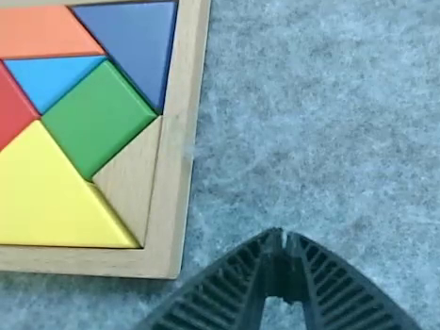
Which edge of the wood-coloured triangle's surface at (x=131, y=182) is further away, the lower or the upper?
the upper edge
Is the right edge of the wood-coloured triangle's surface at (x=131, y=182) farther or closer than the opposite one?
closer
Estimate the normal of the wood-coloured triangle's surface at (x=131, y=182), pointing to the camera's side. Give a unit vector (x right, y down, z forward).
[-0.36, -0.24, -0.90]
